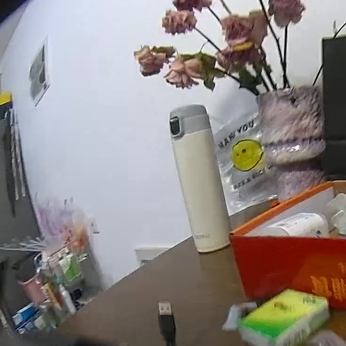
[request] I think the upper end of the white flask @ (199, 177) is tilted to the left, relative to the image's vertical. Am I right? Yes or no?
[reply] yes
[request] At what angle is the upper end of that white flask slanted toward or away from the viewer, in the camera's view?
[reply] 6 degrees toward the viewer
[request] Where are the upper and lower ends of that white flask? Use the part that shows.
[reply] (188, 105) and (214, 250)
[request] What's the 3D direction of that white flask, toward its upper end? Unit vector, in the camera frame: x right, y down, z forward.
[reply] (-0.24, -0.97, -0.07)
